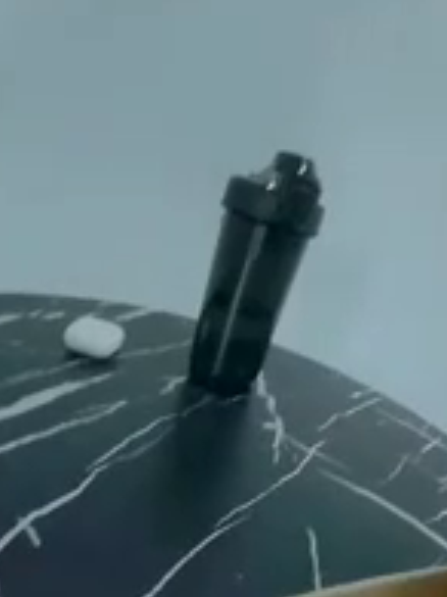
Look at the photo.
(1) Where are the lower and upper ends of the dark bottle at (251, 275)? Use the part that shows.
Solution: (215, 392) and (293, 153)
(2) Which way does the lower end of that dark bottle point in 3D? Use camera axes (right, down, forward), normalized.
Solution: (-0.28, 0.91, 0.31)
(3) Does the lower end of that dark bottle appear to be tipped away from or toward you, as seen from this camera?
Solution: Away from me.
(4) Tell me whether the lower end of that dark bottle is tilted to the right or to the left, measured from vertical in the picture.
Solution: To the left.
